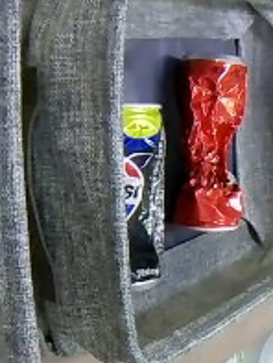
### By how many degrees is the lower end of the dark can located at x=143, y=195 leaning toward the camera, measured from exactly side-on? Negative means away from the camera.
-14

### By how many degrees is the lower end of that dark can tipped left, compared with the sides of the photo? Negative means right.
-1

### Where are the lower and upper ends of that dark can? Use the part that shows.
x=146, y=285 and x=143, y=105

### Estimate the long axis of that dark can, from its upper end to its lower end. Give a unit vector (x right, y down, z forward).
(0.03, 0.98, 0.22)

